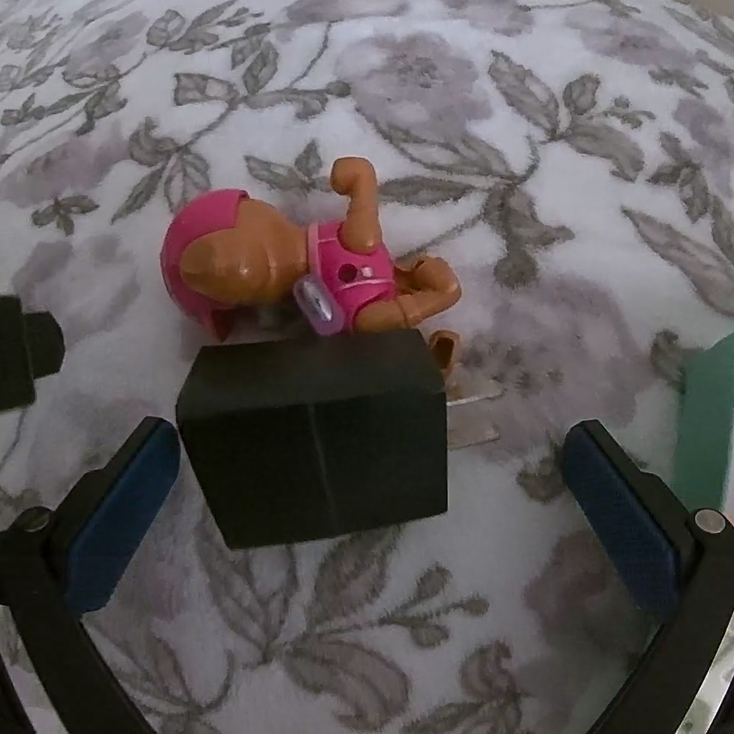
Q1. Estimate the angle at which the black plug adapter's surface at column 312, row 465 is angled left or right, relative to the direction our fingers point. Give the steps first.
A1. Normal (right, down, forward): (0.14, 0.42, -0.90)
Fingers: (0.00, -0.42, 0.91)
Result: 8° right

